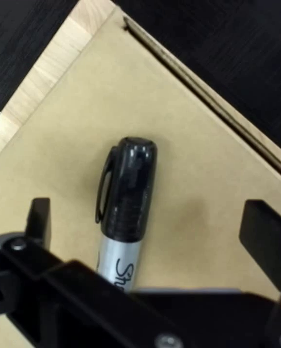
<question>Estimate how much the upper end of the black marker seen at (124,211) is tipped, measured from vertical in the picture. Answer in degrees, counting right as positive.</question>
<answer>6</answer>
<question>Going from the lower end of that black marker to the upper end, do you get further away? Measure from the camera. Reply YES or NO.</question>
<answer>NO</answer>
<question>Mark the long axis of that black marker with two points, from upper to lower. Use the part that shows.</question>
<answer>(133,136) and (115,289)</answer>
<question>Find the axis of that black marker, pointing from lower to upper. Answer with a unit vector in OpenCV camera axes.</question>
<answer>[0.11, -0.97, -0.23]</answer>
